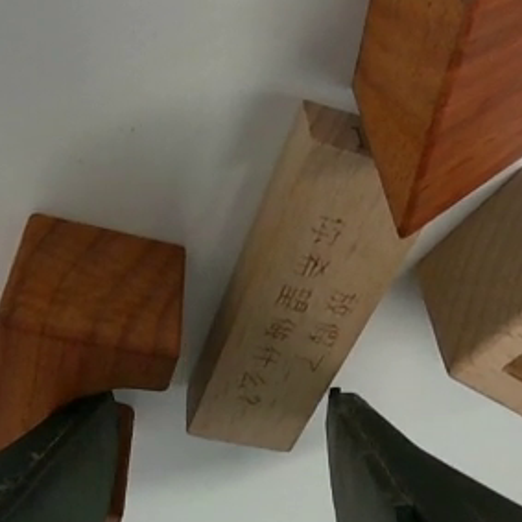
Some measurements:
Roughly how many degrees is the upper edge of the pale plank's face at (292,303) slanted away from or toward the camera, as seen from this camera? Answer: toward the camera by 41 degrees
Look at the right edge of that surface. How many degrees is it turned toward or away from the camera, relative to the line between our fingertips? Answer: away from the camera by 1 degree
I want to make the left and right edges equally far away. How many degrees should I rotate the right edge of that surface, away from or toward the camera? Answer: turn it toward the camera by 5 degrees
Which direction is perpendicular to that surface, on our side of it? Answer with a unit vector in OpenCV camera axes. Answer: [0.03, 0.61, -0.79]
